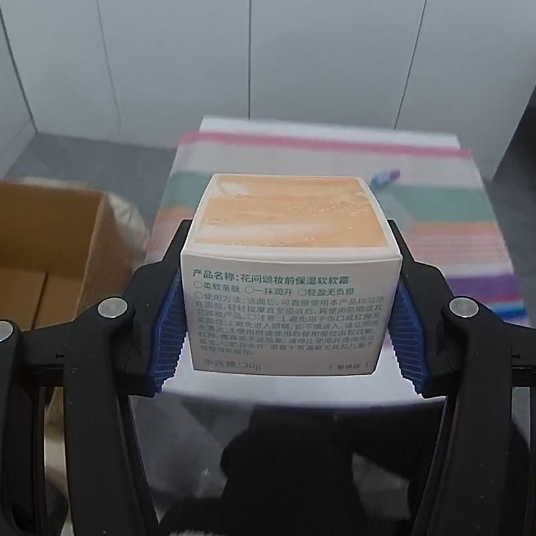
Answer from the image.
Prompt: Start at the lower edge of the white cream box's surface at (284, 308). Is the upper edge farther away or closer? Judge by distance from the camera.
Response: Closer

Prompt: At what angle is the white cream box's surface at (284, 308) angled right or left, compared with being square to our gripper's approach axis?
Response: 1 degree right

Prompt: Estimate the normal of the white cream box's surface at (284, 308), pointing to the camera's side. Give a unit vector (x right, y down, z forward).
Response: x=-0.01, y=0.50, z=-0.86

